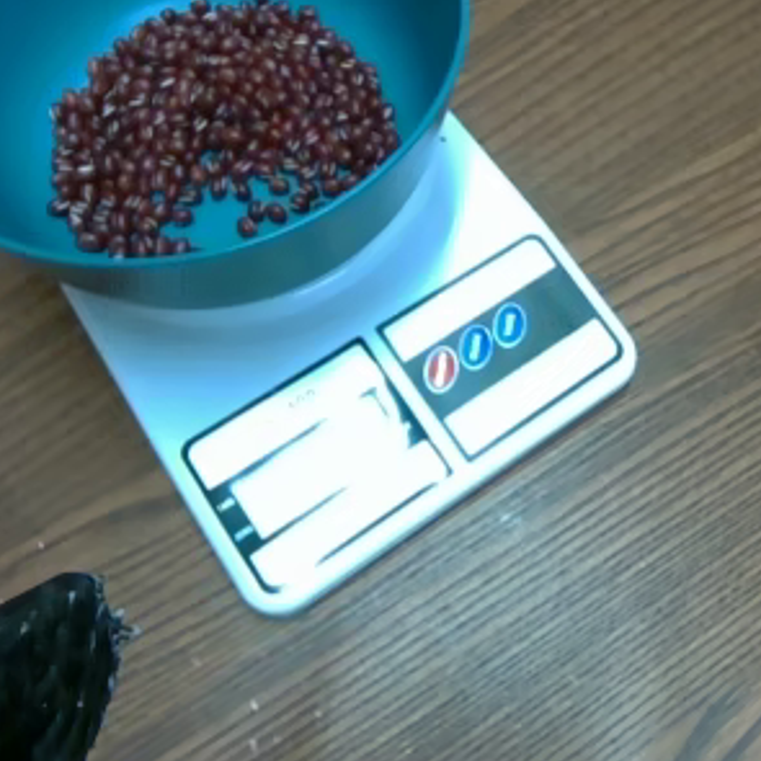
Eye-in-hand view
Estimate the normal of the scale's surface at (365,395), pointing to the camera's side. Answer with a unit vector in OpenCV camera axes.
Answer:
x=-0.04, y=-0.27, z=-0.96
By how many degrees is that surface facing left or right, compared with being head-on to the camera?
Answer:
Left by 3 degrees
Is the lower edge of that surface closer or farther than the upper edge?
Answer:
Closer
